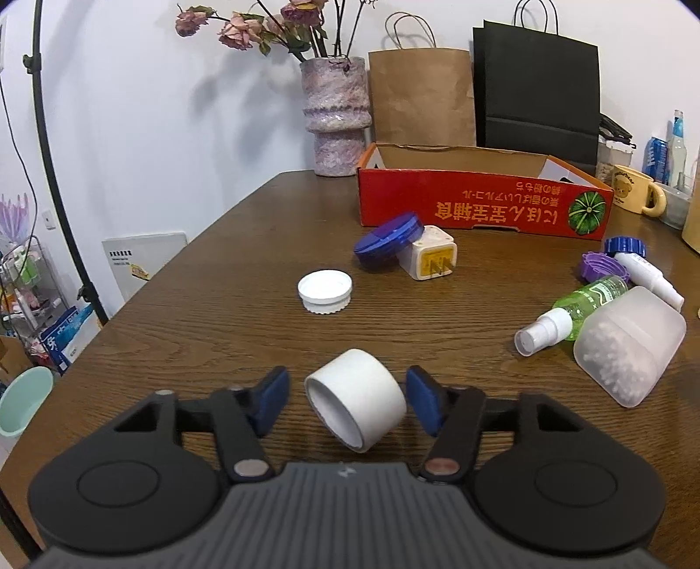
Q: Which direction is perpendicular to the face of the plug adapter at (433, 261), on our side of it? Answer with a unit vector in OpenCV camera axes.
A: x=0.31, y=0.47, z=-0.83
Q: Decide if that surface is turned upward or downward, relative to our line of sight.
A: downward
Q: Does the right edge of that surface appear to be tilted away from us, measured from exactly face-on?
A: yes
